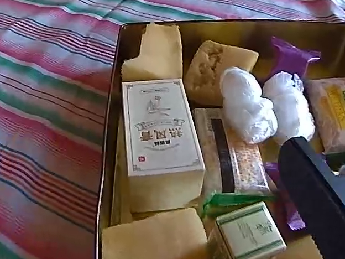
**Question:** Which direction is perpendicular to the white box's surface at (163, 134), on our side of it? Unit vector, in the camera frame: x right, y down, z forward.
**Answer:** [0.03, -0.65, -0.76]

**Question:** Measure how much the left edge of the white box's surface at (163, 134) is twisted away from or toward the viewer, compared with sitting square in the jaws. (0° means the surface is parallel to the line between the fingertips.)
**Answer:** 3° away

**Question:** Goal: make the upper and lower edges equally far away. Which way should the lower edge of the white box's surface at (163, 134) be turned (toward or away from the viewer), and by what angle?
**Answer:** Turn it 40° away from the viewer

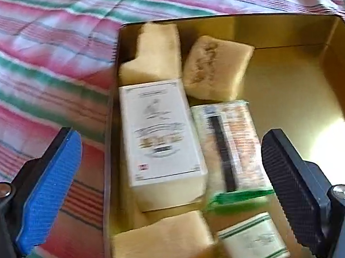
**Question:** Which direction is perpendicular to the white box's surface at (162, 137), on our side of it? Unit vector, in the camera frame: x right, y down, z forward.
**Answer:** [-0.03, -0.57, -0.82]

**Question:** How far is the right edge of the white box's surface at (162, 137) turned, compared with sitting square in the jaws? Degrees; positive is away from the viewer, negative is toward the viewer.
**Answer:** -3

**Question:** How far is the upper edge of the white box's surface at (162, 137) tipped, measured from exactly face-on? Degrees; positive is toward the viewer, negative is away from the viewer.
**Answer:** -33

